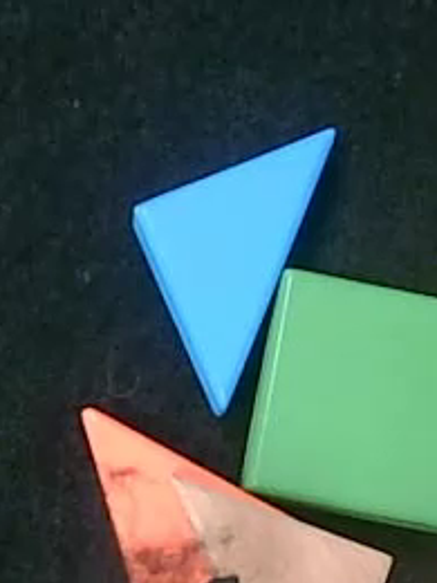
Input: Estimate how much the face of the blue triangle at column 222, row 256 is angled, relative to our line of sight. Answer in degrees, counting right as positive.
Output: 6
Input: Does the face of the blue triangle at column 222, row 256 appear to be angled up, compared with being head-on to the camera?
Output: yes
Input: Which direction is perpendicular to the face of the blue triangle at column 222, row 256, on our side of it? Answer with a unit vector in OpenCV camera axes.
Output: (0.09, -0.32, -0.94)
